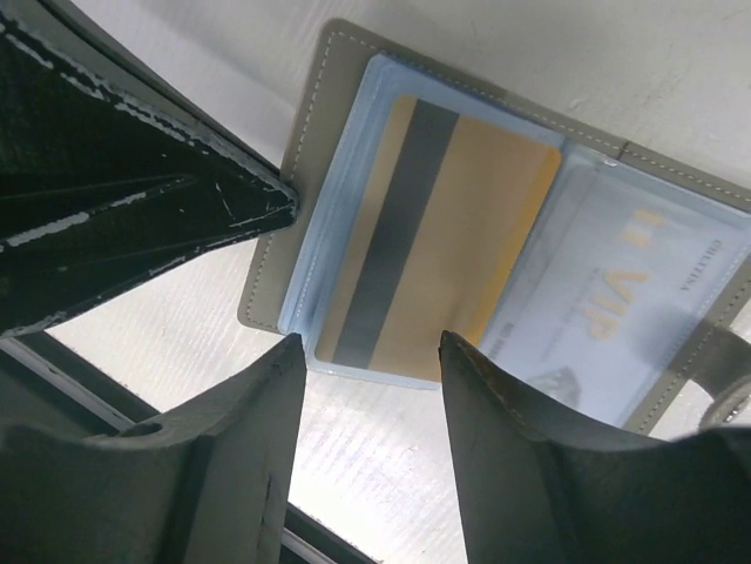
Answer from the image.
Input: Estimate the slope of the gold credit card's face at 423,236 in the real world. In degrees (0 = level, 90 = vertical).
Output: 19 degrees
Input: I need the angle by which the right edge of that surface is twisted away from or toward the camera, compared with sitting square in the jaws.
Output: 6 degrees away from the camera
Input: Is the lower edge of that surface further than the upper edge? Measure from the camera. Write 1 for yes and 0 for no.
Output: 1
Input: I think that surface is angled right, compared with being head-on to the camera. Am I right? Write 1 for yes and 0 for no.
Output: 1
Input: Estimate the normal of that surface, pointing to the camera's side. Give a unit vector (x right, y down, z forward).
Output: [0.10, 0.43, -0.90]
